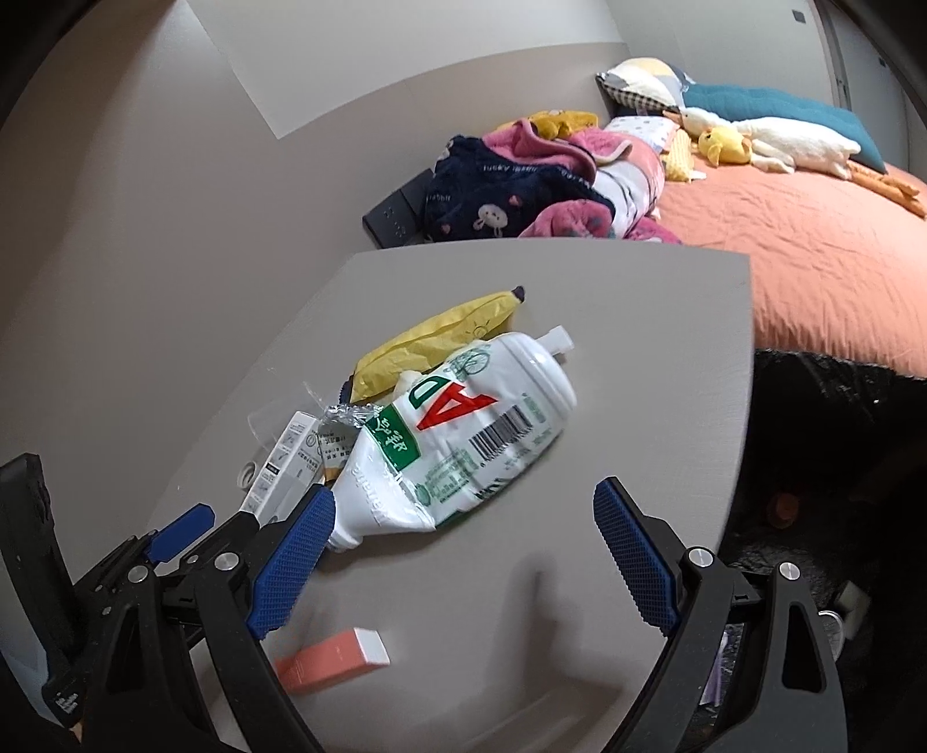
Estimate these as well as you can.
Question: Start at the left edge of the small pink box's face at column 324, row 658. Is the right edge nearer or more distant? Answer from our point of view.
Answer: nearer

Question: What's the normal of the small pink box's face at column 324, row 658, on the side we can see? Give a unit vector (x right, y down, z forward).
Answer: [-0.40, -0.61, -0.69]

